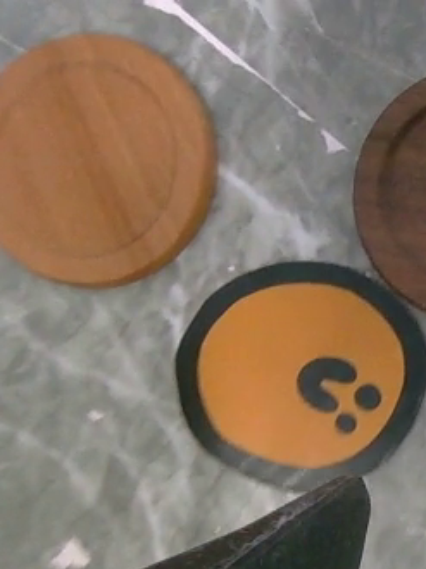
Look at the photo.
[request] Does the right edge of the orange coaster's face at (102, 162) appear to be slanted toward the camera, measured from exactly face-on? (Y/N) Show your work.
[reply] Normal (right, down, forward): [-0.49, -0.17, -0.85]
Result: Y
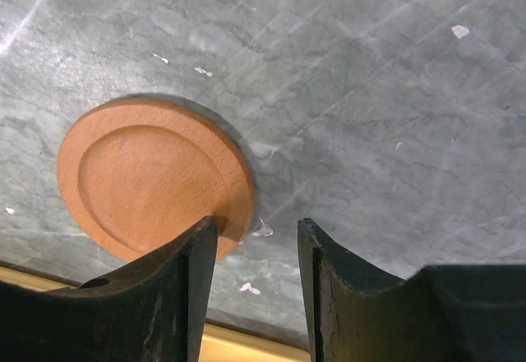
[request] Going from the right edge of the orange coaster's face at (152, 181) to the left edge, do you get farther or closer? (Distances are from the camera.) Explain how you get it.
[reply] Normal (right, down, forward): [-0.09, 0.49, -0.87]
Result: Farther
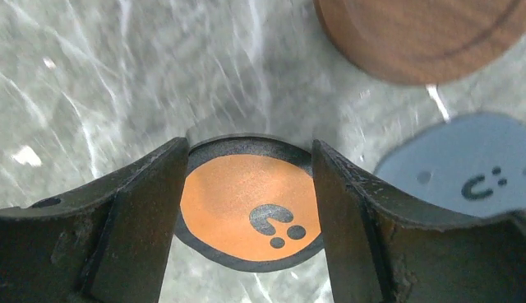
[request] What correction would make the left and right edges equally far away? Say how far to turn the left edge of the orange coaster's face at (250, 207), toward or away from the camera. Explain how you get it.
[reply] Normal (right, down, forward): [-0.03, 0.50, -0.87]
Result: Turn it 5 degrees toward the camera
